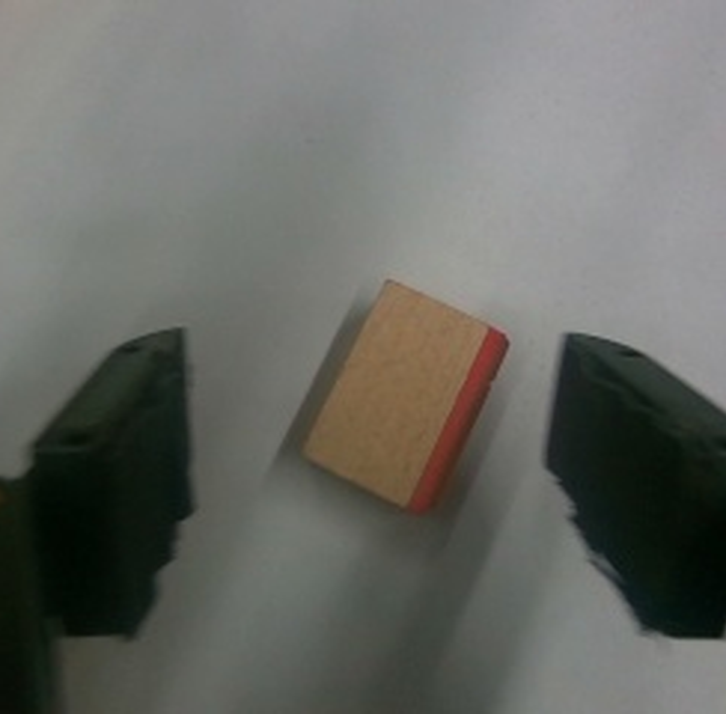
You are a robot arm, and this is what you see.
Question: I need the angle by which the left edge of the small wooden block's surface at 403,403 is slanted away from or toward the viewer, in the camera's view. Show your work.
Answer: Normal (right, down, forward): (0.01, -0.20, -0.98)
Result: 4 deg toward.

